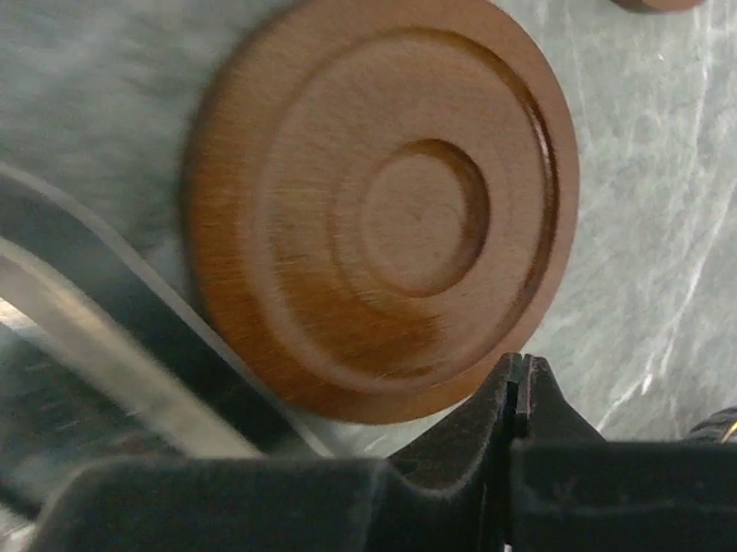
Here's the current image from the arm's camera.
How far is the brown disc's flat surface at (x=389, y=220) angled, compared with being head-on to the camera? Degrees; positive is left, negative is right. -30
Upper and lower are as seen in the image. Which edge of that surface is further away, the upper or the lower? Lower.
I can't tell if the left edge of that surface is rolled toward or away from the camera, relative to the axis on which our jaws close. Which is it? Toward.
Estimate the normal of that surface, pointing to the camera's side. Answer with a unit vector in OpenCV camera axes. x=0.46, y=0.23, z=-0.86
